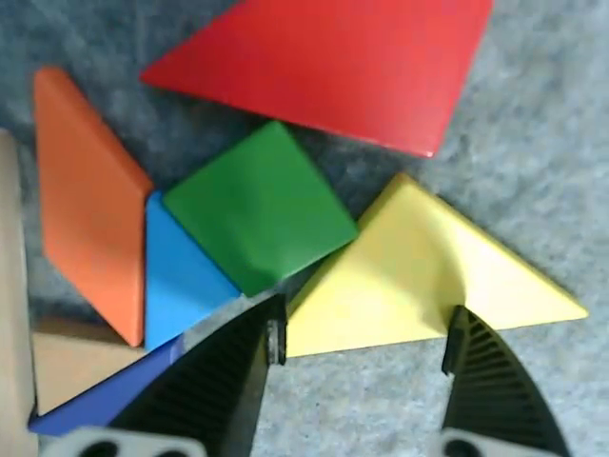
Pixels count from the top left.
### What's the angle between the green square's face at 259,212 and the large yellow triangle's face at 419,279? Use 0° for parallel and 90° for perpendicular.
2°

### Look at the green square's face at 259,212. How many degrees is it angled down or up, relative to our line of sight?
22° down

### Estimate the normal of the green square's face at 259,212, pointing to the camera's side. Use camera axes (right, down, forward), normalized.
[-0.05, 0.40, -0.92]

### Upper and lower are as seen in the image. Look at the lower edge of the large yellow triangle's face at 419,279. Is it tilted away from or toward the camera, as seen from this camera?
Away from the camera

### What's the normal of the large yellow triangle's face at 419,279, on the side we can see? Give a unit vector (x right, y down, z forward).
[-0.02, 0.41, -0.91]

